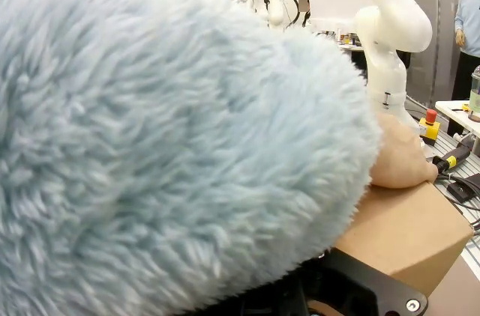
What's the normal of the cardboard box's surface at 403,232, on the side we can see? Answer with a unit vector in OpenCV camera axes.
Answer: (-0.07, -0.86, -0.51)
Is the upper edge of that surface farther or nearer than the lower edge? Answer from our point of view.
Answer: farther
